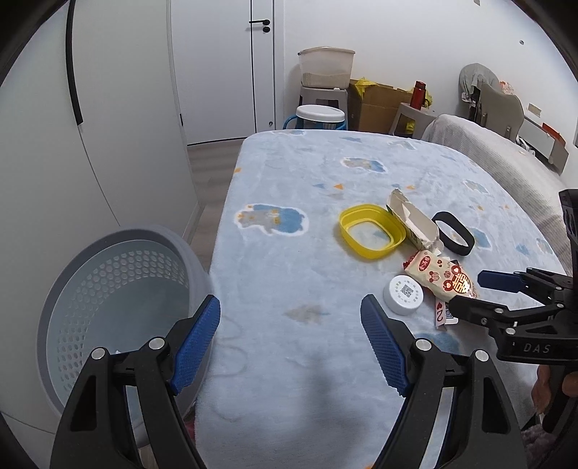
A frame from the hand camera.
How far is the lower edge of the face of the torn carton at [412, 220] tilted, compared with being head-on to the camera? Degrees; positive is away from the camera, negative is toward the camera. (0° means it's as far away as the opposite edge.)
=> -29
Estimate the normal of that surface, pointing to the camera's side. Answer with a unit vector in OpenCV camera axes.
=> (-0.57, -0.43, -0.70)
